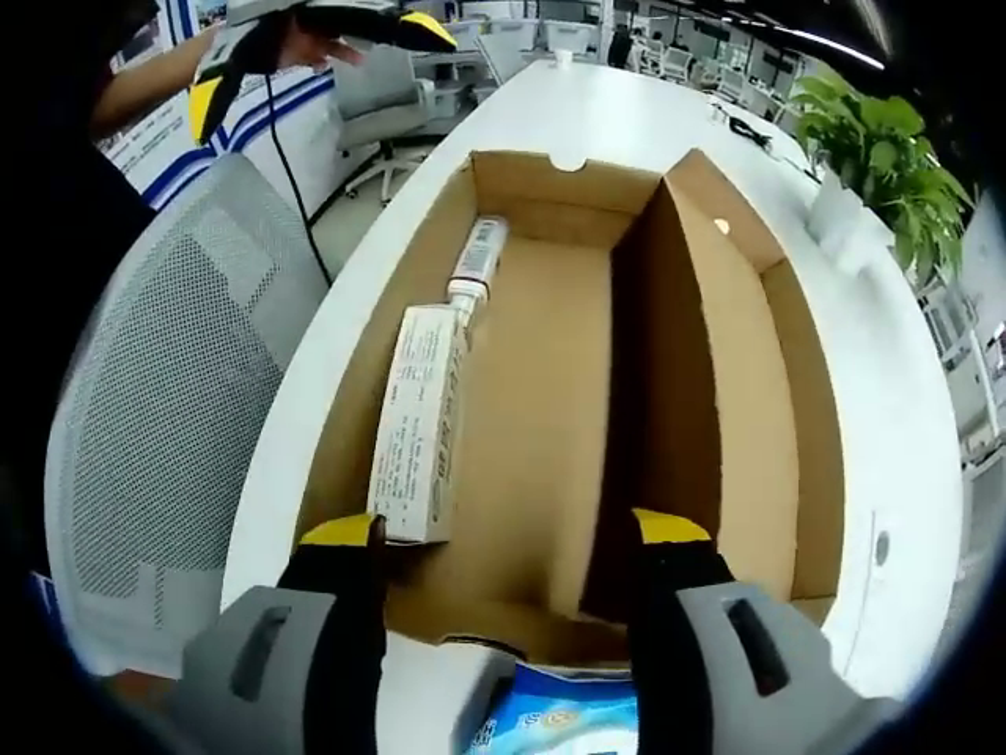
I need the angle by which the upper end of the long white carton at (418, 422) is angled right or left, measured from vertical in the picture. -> 8 deg right
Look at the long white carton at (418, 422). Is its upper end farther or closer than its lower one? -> farther
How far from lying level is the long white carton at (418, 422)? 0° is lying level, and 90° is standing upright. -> 1 deg
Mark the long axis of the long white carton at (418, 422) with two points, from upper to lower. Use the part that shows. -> (438, 300) and (406, 544)
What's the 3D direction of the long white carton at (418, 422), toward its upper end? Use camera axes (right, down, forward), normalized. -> x=0.04, y=-0.90, z=0.44
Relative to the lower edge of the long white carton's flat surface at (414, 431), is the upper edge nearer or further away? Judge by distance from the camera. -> further away
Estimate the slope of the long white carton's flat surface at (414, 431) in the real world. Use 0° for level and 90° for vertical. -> 5 deg
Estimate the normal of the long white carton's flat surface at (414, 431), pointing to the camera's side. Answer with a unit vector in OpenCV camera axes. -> x=0.06, y=-0.45, z=-0.89
